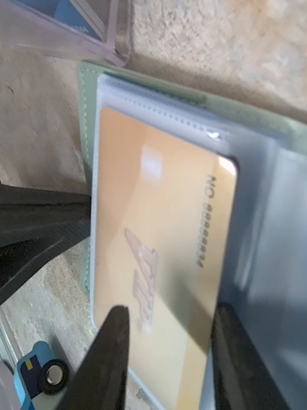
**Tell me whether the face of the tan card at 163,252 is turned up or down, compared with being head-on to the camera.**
down

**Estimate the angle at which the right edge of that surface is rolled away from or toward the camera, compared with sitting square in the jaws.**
toward by 45 degrees

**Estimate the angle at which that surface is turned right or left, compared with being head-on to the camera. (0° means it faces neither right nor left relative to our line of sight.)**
left by 48 degrees

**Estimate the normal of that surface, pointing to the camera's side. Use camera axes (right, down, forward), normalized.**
[-0.72, 0.26, -0.64]

